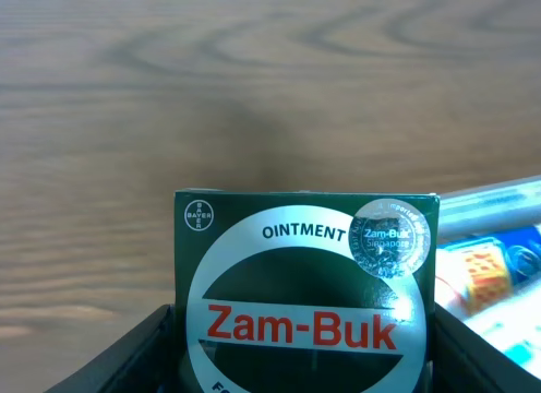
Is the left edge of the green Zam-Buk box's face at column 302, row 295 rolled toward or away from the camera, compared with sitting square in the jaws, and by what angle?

Away by 8°

